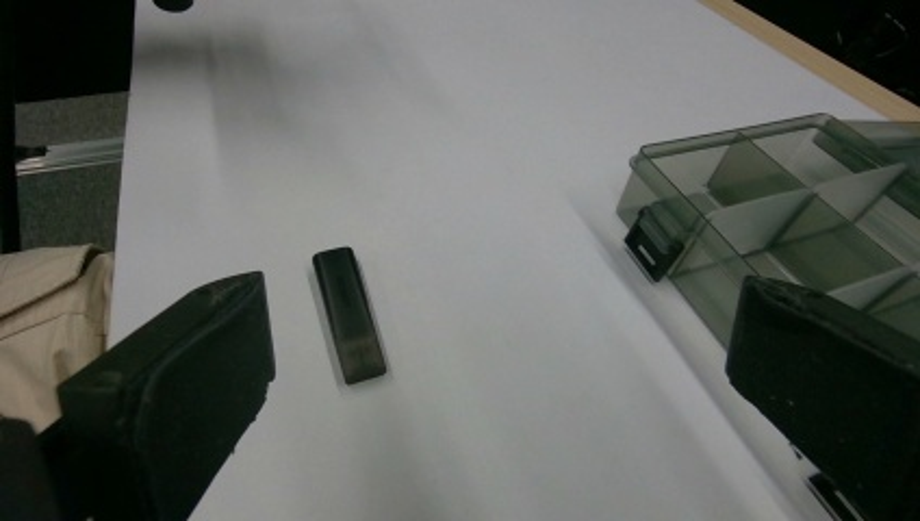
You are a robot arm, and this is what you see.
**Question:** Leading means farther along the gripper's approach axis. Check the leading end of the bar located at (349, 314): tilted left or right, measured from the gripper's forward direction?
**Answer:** Left

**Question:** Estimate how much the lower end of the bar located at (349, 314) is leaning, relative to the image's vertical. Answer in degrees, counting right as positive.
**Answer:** 15

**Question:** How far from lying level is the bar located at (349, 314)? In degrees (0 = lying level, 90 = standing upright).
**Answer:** 2°

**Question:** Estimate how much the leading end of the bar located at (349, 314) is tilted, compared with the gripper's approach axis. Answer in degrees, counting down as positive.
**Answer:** -36

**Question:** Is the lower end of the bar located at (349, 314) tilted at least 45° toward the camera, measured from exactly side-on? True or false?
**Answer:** False

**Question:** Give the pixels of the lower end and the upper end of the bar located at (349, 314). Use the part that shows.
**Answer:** (366, 379) and (332, 249)

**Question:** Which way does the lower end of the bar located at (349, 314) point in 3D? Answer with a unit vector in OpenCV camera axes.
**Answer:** [0.34, 0.76, -0.55]

